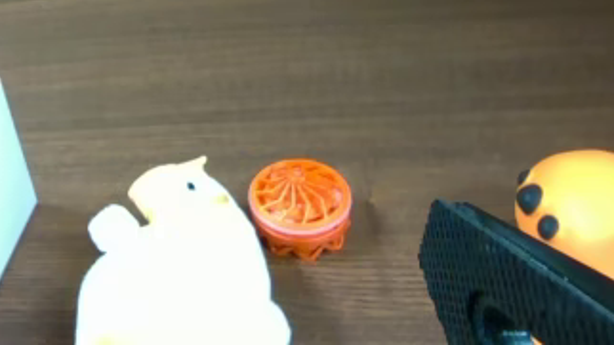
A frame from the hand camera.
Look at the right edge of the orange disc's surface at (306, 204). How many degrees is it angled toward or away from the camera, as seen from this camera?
0°.
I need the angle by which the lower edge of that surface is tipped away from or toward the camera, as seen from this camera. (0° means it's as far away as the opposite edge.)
Toward the camera by 40°.
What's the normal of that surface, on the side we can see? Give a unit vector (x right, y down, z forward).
[-0.01, -0.68, -0.73]
